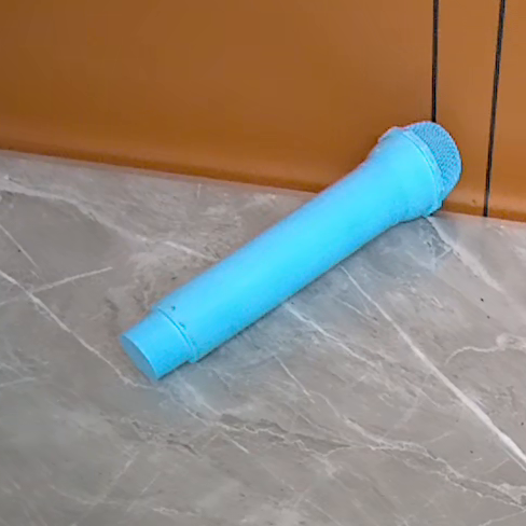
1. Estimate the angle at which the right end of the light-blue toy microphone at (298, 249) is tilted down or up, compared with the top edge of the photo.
Up by 36 deg
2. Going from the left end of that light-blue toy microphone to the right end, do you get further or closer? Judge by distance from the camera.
Further
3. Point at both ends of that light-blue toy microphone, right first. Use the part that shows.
(452, 139) and (136, 365)
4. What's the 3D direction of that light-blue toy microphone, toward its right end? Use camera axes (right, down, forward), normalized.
x=0.74, y=-0.53, z=0.42
